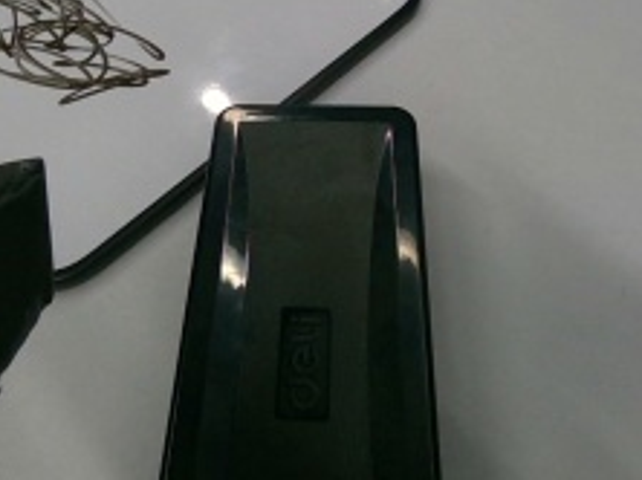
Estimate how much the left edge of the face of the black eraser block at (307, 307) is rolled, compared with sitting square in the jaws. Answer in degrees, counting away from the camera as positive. 4
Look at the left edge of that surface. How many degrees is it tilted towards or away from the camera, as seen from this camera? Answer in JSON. {"direction": "away", "degrees": 2}
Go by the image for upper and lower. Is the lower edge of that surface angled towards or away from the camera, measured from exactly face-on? towards
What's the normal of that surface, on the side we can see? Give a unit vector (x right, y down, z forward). x=-0.02, y=-0.44, z=-0.90
